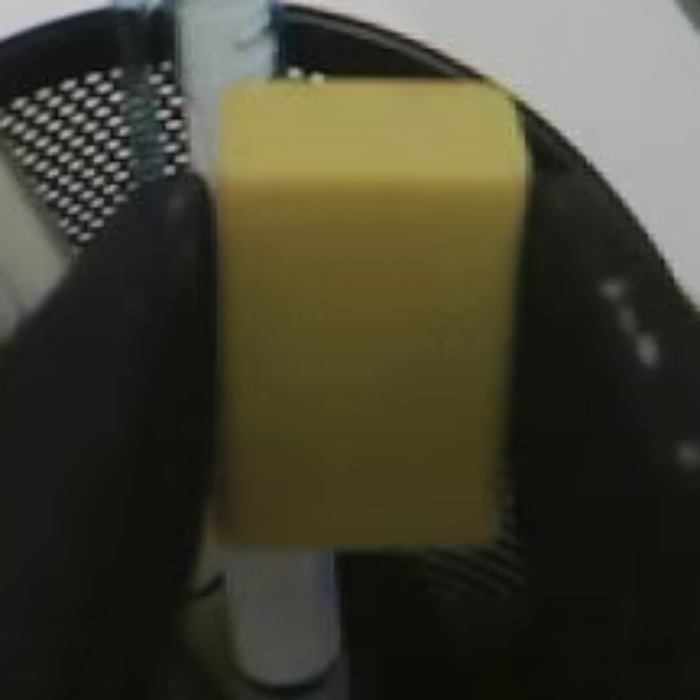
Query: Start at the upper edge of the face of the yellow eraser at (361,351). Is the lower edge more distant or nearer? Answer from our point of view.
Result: More distant
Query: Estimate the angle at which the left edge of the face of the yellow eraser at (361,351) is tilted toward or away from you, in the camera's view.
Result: Toward by 2°
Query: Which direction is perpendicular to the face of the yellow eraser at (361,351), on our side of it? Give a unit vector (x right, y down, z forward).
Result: (0.03, 0.60, -0.80)
